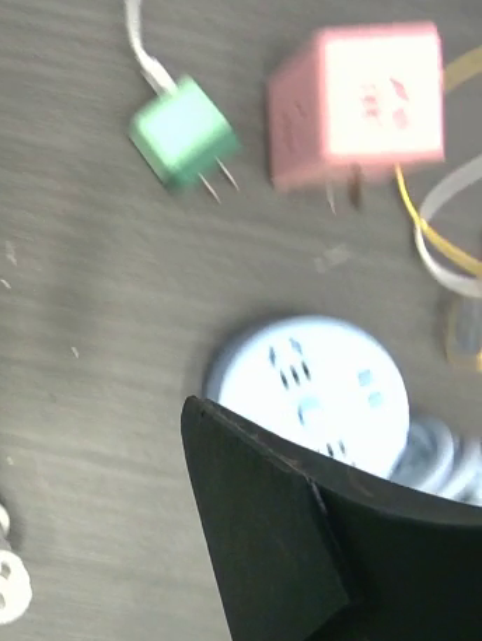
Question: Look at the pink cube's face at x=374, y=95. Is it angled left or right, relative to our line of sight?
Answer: Right

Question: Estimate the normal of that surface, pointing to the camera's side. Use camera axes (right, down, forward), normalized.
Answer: [0.36, 0.01, -0.93]

